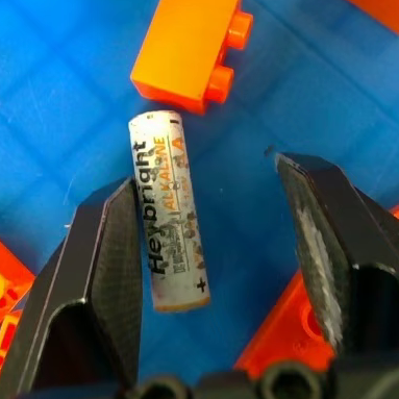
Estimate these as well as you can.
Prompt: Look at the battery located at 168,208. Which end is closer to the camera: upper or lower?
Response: The lower end.

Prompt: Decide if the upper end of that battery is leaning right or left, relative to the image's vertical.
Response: Left.

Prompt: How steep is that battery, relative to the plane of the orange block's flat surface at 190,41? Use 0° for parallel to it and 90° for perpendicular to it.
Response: 3 degrees.

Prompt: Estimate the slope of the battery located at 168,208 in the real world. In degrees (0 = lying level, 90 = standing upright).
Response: 5 degrees.

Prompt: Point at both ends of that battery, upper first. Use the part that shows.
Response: 151,111 and 185,310

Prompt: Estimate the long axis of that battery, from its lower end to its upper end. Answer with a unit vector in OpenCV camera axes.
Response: [-0.18, -0.97, 0.15]

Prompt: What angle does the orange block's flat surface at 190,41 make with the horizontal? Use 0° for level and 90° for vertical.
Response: 5 degrees.

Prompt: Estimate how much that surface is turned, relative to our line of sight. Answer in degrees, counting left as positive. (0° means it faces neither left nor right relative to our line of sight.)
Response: 6

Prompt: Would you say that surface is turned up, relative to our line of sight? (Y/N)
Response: Y

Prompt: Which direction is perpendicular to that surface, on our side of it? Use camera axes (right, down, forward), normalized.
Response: [-0.07, -0.09, -0.99]

